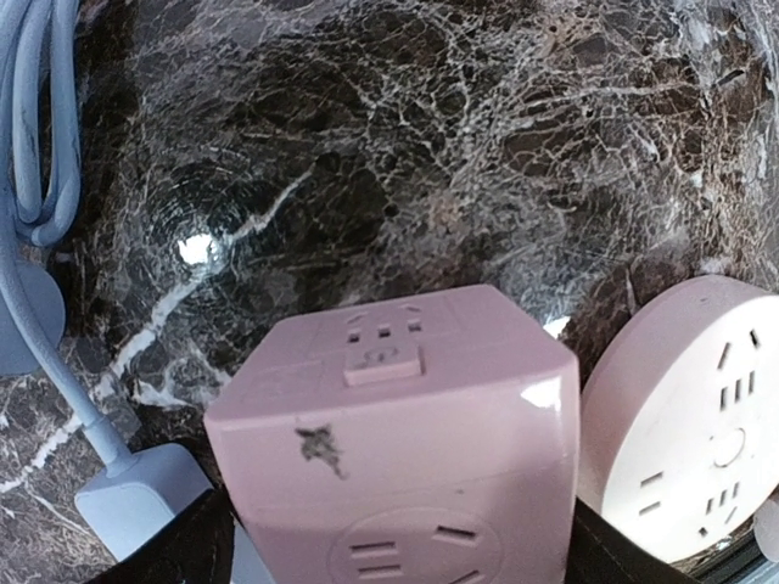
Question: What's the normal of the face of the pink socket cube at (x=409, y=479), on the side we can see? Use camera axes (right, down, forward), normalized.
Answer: [-0.02, 0.18, -0.98]

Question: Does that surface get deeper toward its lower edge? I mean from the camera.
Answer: yes

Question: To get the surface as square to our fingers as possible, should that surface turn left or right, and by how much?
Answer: turn it 2° right

